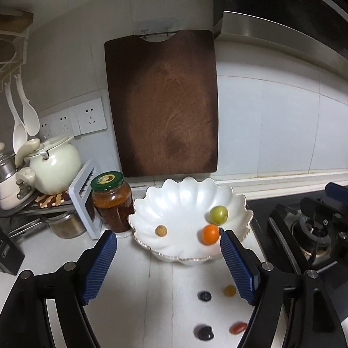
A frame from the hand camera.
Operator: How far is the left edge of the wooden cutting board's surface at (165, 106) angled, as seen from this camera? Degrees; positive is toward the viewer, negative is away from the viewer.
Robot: -2
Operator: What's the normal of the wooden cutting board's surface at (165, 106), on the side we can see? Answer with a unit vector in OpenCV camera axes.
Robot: [0.01, 0.45, -0.89]
